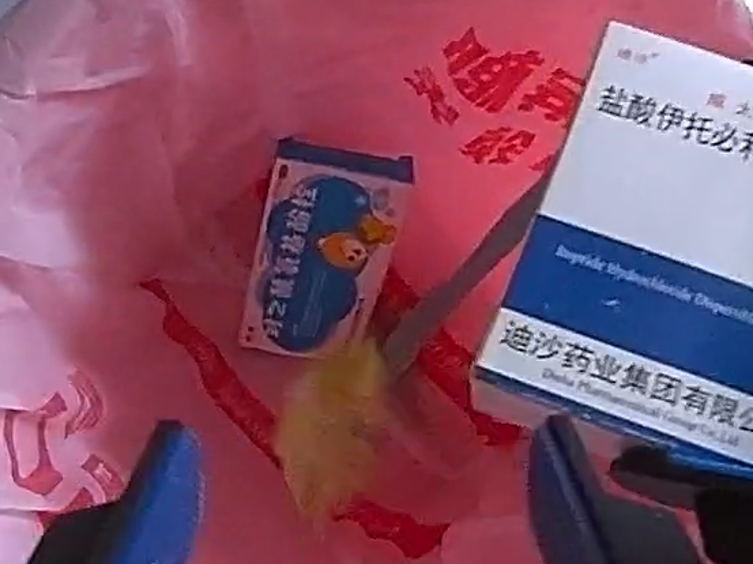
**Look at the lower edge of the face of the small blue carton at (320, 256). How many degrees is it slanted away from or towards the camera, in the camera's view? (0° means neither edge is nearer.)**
34° away from the camera

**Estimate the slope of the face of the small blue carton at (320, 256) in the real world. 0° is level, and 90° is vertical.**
40°

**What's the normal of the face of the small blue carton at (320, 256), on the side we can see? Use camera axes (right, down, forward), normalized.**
(0.03, 0.59, -0.81)

